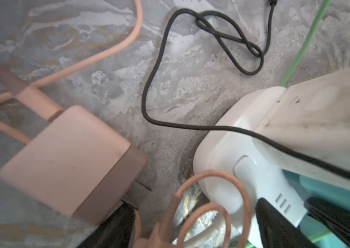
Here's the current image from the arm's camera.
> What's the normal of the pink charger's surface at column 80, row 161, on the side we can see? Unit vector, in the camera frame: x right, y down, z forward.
[0.26, -0.15, -0.95]
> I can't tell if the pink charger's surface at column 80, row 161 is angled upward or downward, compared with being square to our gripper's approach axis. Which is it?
Up.
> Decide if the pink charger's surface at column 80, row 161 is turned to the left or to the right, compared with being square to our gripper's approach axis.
Right.
